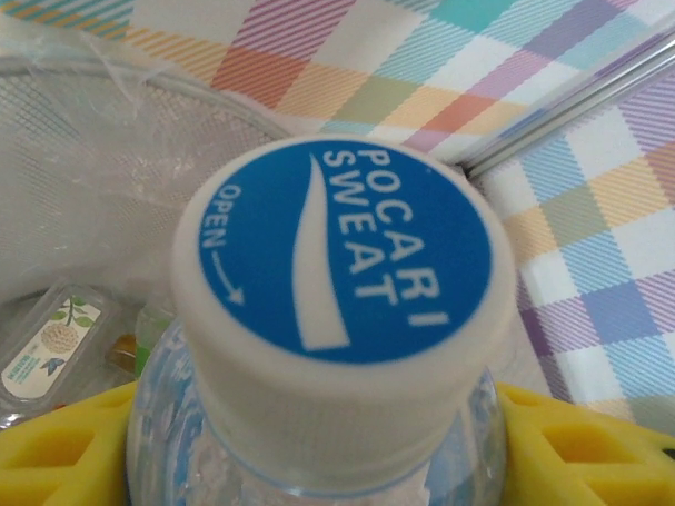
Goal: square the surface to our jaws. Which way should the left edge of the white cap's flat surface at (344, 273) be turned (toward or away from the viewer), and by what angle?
Turn it away from the viewer by 2 degrees
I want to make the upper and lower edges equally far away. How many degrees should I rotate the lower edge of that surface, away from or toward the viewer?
Turn it away from the viewer by 38 degrees
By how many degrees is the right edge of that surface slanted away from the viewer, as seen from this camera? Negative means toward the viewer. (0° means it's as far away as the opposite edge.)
6
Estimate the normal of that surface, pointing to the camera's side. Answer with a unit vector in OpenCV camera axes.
(0.06, -0.65, -0.76)
